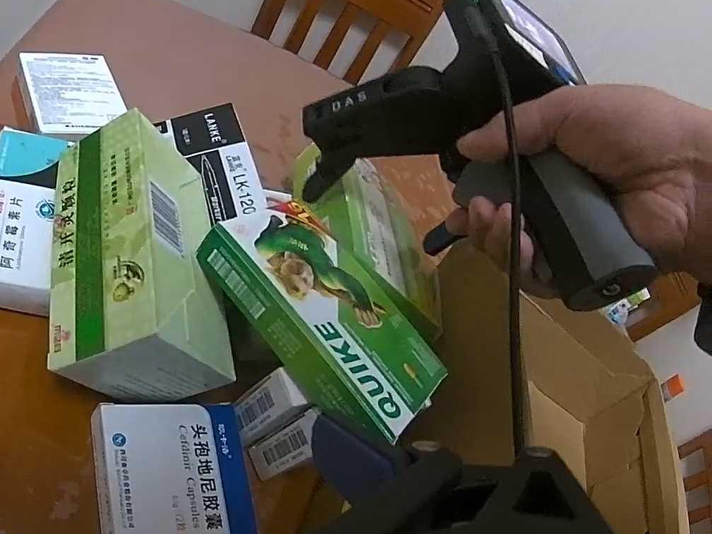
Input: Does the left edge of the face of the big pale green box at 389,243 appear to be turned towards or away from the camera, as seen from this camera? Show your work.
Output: Normal (right, down, forward): x=0.76, y=-0.52, z=-0.38
Result: towards
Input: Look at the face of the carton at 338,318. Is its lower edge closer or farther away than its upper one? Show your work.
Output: Normal (right, down, forward): x=0.58, y=-0.63, z=-0.52
Result: closer
